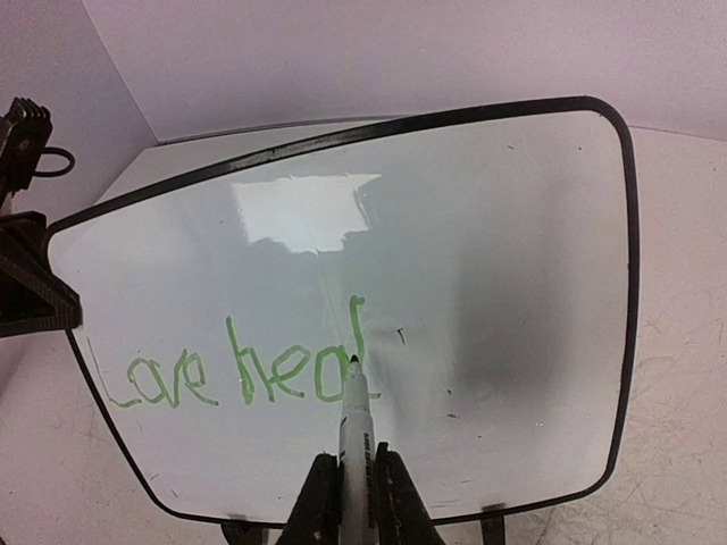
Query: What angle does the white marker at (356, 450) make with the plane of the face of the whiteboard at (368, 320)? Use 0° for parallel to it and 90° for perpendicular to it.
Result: 80 deg.
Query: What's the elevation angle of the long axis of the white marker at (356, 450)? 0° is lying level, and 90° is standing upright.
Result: 38 deg.
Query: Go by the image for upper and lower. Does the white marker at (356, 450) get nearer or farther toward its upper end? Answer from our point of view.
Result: Farther.
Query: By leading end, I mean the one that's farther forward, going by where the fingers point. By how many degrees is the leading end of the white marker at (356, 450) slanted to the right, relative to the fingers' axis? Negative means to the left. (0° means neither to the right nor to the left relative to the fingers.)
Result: 0
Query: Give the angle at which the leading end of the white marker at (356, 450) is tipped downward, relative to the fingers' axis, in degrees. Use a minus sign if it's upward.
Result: 16
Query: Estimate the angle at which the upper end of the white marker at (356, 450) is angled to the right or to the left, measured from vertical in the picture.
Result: 1 deg left.
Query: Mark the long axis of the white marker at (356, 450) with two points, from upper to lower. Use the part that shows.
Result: (355, 355) and (358, 544)
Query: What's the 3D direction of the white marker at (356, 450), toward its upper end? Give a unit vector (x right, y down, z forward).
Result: (-0.02, -0.17, 0.98)
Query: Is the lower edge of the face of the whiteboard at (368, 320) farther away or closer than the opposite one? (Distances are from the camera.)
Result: Farther away.
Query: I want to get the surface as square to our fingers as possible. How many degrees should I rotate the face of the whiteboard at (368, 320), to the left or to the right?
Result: Turn it 7 deg right.
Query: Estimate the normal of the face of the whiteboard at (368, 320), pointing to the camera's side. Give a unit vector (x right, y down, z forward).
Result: (-0.10, 0.28, -0.95)
